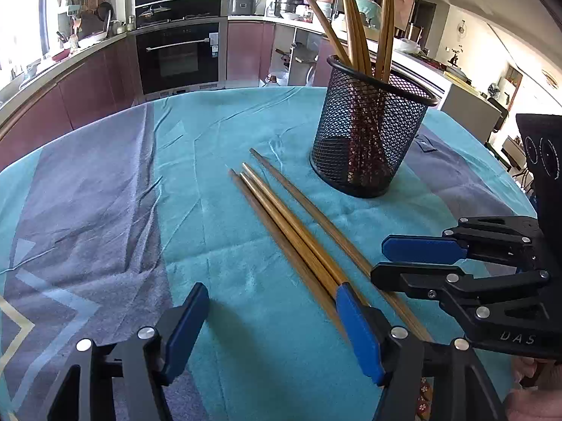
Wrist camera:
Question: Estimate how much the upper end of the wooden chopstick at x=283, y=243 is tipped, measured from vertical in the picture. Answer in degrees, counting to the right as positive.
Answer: -36

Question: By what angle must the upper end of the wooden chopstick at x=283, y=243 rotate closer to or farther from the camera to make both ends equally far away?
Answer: turn it 28° closer to the camera

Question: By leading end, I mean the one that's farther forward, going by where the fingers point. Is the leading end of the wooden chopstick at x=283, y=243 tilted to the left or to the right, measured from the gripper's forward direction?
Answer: left

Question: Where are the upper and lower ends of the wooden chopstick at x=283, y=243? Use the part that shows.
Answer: x=229, y=169 and x=336, y=316

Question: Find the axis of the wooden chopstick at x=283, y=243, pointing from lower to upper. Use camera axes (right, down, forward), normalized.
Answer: x=-0.54, y=-0.68, z=0.50

